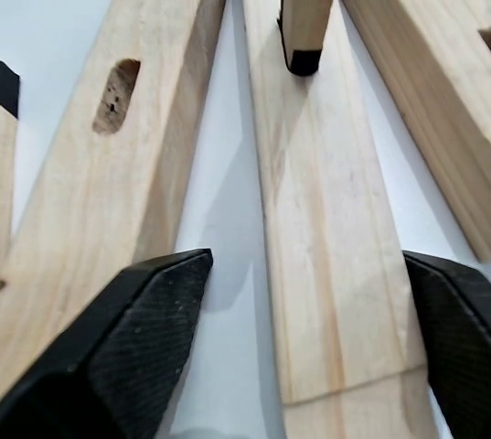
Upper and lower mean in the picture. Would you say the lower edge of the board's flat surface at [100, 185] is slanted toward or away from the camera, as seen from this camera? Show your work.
Normal (right, down, forward): x=-0.22, y=-0.40, z=-0.89
Result: Toward.
